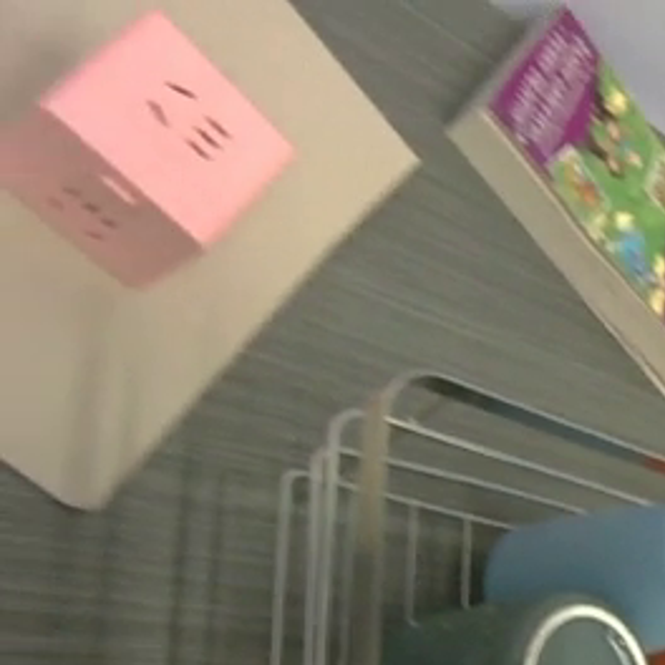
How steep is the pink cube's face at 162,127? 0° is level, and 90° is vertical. 5°
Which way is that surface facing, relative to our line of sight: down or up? up
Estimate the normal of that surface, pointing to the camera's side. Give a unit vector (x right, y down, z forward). x=0.52, y=-0.25, z=-0.82
